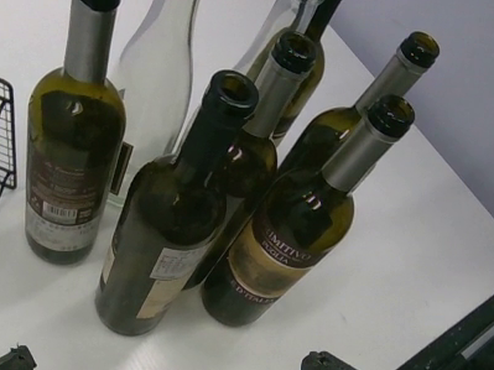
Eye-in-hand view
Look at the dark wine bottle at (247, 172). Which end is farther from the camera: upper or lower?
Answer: The lower end.
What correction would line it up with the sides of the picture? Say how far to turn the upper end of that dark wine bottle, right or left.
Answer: Turn it 19° left.
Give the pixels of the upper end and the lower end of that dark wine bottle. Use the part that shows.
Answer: (296, 32) and (204, 294)
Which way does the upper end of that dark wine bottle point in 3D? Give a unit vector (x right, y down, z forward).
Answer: x=0.26, y=-0.72, z=-0.65
